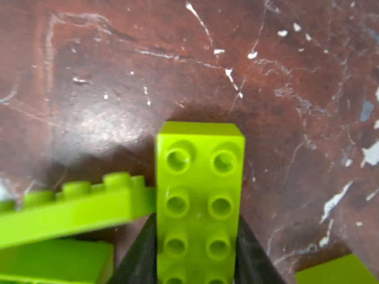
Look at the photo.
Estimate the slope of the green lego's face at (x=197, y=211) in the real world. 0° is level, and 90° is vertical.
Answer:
5°
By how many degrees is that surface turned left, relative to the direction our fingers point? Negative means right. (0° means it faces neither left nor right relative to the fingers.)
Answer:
1
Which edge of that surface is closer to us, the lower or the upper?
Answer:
upper
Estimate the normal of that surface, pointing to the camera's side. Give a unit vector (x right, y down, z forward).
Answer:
[-0.03, 0.24, -0.97]
